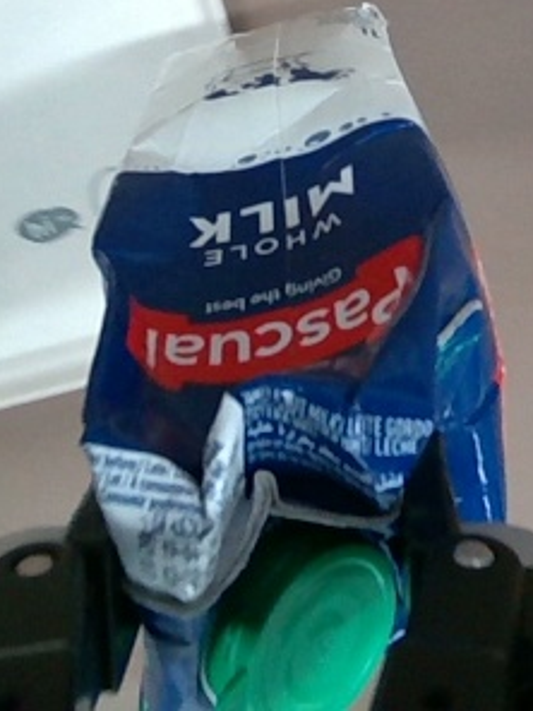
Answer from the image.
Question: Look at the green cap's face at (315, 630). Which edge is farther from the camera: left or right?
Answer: The right edge.

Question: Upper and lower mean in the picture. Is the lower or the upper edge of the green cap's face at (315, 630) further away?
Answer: The lower edge.

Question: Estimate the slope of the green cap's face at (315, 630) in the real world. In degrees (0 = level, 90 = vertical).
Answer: 15 degrees.

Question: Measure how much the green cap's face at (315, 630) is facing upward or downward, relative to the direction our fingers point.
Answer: 5 degrees downward.

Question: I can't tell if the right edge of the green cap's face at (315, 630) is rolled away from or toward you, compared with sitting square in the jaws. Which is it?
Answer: Away from me.

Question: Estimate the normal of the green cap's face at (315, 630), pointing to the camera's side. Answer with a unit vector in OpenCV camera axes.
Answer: [0.23, 0.40, -0.89]

